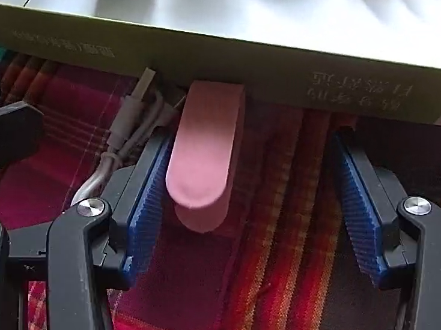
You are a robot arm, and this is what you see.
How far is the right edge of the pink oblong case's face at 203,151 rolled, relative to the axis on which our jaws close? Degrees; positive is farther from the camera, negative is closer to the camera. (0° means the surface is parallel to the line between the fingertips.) 2
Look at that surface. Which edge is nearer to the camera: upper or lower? lower
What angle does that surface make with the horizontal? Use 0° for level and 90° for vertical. 13 degrees
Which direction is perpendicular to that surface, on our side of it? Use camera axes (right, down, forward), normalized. [-0.03, -0.51, -0.86]
